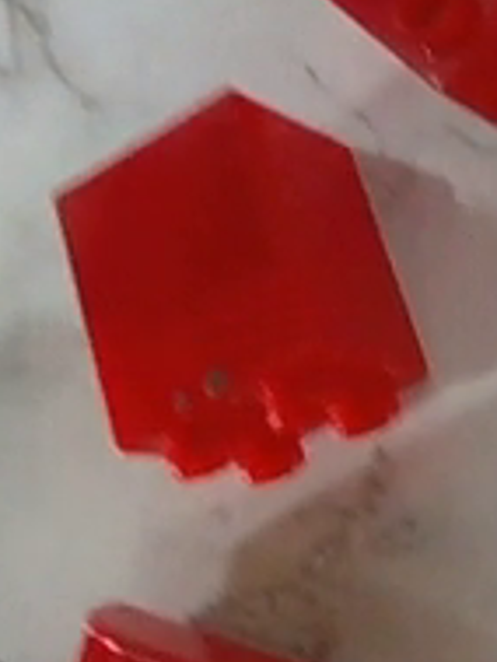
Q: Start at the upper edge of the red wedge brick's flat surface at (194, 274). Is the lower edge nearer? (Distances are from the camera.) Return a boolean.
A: True
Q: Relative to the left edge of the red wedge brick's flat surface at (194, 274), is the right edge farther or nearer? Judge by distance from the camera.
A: Nearer
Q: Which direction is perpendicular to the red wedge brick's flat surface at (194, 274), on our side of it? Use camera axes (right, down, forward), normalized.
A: (-0.55, -0.14, -0.82)
